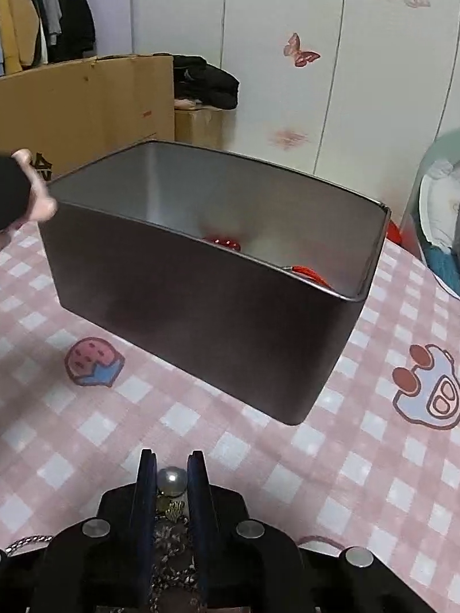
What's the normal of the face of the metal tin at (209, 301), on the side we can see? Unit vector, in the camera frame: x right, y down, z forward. (-0.46, 0.55, -0.70)
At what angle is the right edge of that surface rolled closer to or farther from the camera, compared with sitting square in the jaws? 34 degrees closer
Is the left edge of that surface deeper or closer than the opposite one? deeper
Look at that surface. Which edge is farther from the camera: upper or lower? lower
